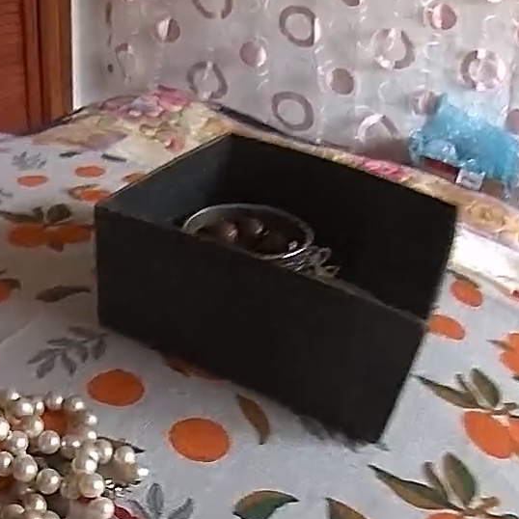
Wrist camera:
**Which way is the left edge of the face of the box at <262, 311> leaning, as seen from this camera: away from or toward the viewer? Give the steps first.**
Normal (right, down, forward): [-0.38, 0.41, -0.83]
Result: away

